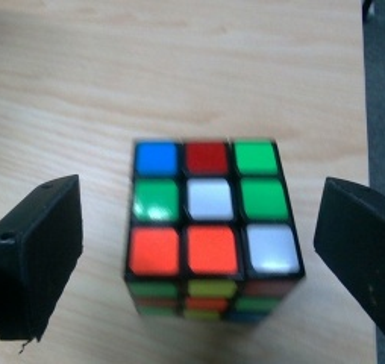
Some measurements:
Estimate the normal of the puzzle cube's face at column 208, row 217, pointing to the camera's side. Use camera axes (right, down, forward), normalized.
x=0.03, y=-0.55, z=-0.83
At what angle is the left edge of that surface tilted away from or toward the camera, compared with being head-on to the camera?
Toward by 5 degrees
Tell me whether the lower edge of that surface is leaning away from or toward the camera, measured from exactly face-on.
Toward
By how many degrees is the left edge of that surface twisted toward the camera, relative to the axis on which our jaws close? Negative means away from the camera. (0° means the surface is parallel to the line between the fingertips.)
-2
